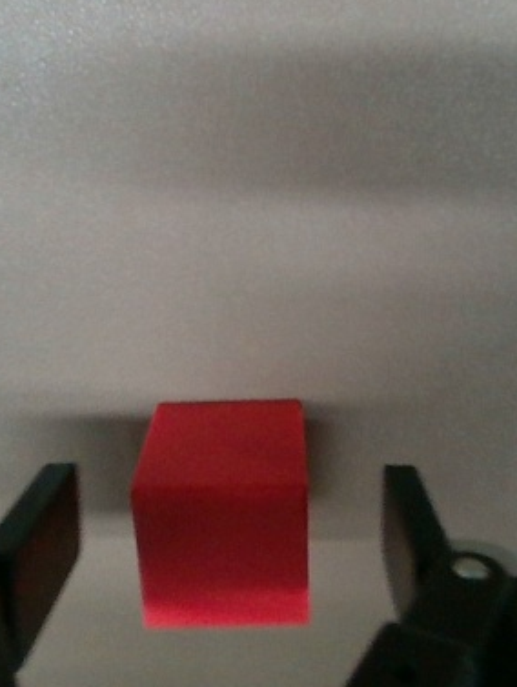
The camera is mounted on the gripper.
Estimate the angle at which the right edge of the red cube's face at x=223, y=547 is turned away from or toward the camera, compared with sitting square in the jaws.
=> 1 deg toward
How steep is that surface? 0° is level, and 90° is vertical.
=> 2 deg
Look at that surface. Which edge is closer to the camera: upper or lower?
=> Upper
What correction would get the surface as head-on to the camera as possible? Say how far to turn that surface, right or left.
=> Turn it 6 deg right
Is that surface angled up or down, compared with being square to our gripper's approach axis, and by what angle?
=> 8 deg down
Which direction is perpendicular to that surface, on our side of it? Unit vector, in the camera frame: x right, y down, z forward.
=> x=-0.04, y=0.33, z=-0.94
